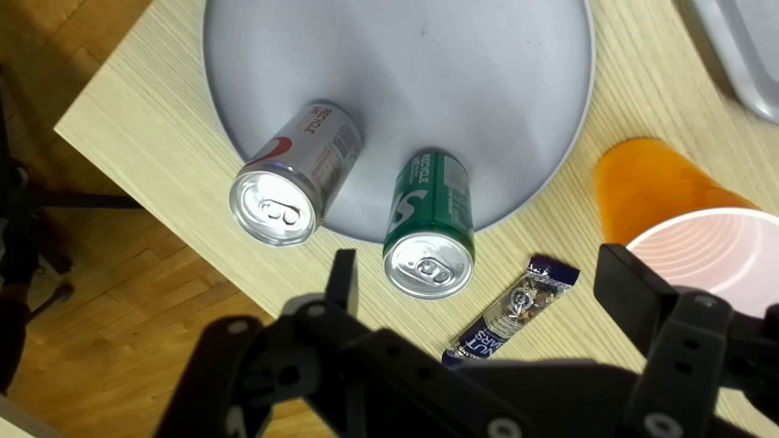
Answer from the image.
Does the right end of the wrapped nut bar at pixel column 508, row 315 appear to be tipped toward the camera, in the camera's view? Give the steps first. Ends: right column 570, row 261; left column 447, row 367
Axis, left to right (right, down, forward): x=0.52, y=-0.68, z=-0.52
Result: Yes.
